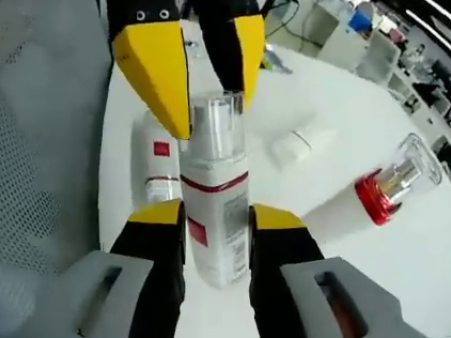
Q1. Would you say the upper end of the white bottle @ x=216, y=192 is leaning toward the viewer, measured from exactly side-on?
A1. yes

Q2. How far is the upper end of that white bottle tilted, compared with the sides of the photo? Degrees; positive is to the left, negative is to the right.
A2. 4

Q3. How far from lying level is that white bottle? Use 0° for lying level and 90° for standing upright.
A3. 50 degrees

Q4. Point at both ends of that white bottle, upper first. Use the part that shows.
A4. x=209, y=95 and x=224, y=287

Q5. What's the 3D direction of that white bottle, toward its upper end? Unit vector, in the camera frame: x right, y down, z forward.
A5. x=-0.05, y=-0.90, z=-0.44

